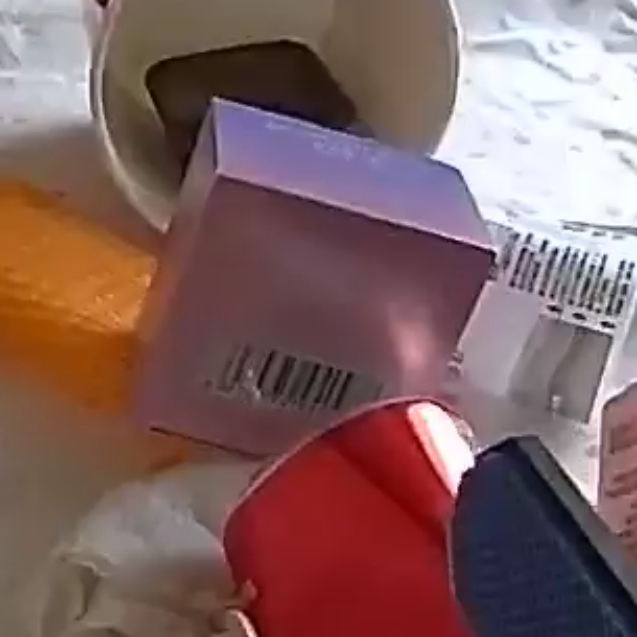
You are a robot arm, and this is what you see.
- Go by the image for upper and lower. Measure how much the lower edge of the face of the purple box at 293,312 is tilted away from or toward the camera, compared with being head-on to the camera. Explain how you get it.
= Normal (right, down, forward): [0.08, 0.46, -0.88]
Result: 27° away from the camera
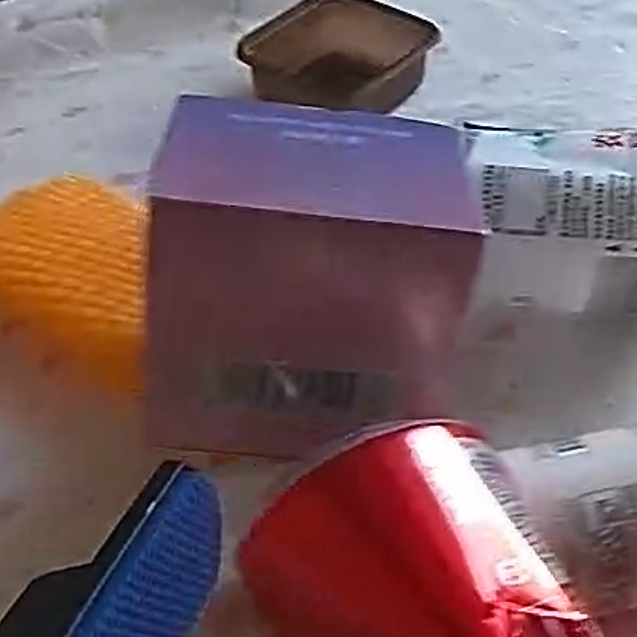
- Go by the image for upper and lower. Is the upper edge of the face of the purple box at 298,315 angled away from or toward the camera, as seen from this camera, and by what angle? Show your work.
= Normal (right, down, forward): [-0.01, 0.60, -0.80]
Result: 37° toward the camera
